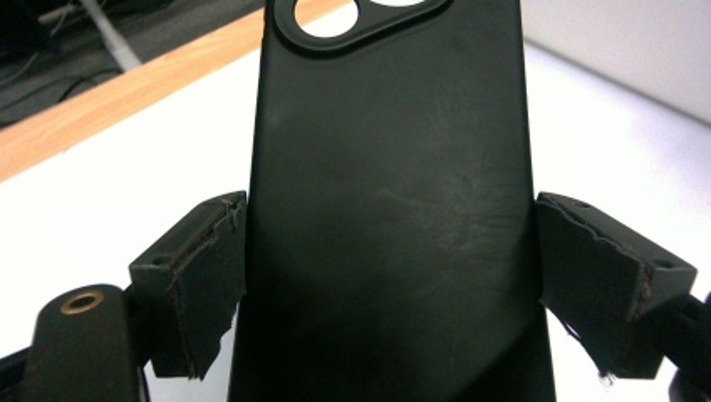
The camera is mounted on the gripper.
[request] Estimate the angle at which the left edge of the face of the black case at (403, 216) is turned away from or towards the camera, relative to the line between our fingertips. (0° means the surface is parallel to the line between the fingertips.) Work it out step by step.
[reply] Normal (right, down, forward): (0.02, -0.15, -0.99)
Line between the fingertips: (1.00, 0.00, 0.00)
Result: towards by 1°
